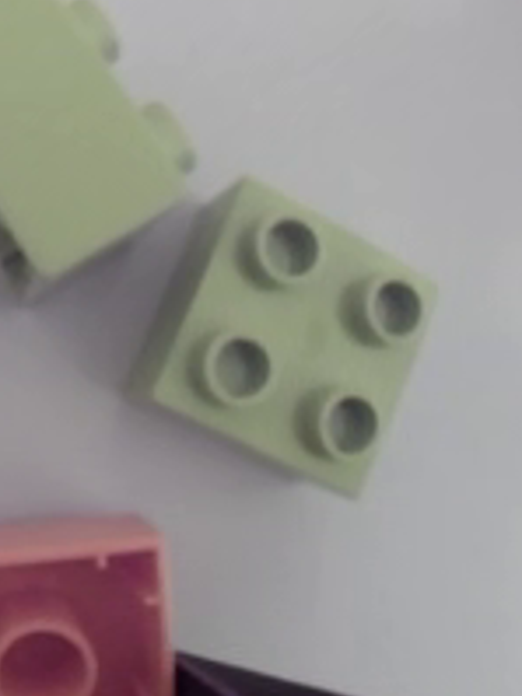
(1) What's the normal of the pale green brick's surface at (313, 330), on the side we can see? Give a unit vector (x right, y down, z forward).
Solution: x=0.34, y=-0.05, z=-0.94
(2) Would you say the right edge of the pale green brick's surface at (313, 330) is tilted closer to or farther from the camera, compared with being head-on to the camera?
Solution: Farther.
